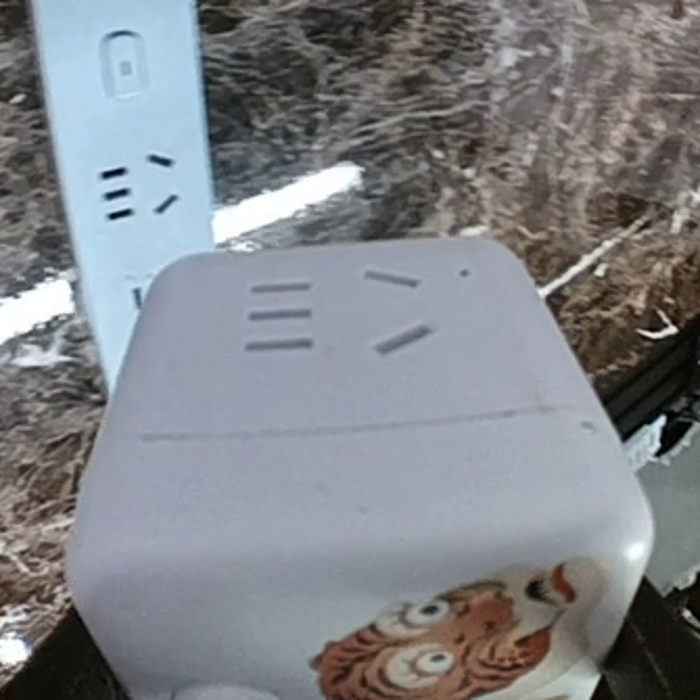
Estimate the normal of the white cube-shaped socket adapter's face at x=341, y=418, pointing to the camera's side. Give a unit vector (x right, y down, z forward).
x=-0.05, y=-0.80, z=-0.60
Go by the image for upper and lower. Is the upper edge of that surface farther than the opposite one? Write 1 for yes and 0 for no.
1
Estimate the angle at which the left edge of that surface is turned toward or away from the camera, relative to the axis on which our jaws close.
Away from the camera by 1°.
